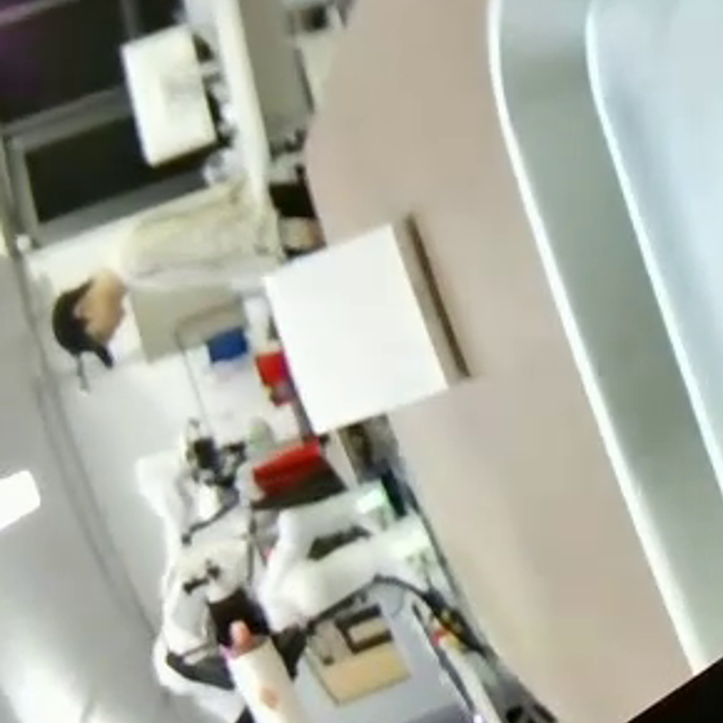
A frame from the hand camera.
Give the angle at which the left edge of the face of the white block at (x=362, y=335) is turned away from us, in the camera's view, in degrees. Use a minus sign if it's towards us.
37
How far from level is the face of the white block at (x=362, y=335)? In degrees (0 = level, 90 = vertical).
46 deg.
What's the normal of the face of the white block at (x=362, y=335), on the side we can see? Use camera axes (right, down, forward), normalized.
x=-0.59, y=0.18, z=-0.79
